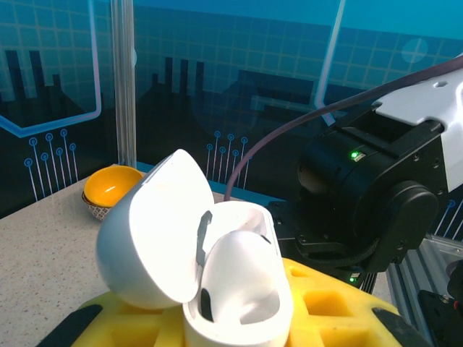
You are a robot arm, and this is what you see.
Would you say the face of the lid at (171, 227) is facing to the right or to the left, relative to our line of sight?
To the right
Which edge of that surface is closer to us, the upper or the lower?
The lower edge
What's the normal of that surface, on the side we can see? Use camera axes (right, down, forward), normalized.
[0.82, -0.42, -0.37]
